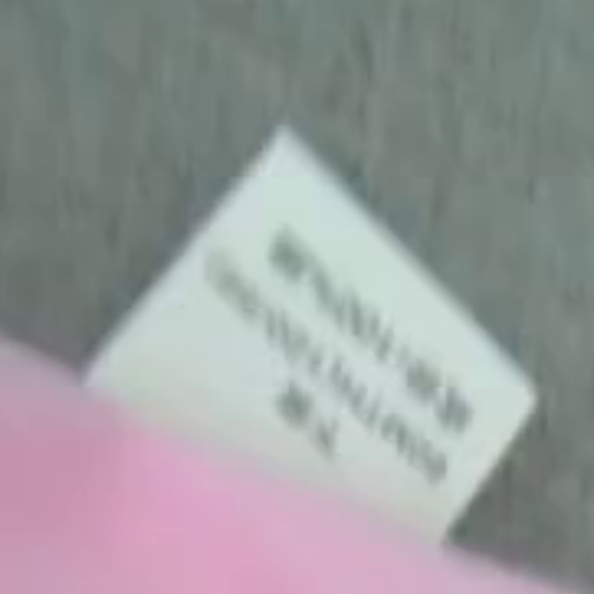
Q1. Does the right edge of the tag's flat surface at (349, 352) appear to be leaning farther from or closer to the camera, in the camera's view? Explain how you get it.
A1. Normal (right, down, forward): x=0.37, y=-0.44, z=-0.82
Result: farther

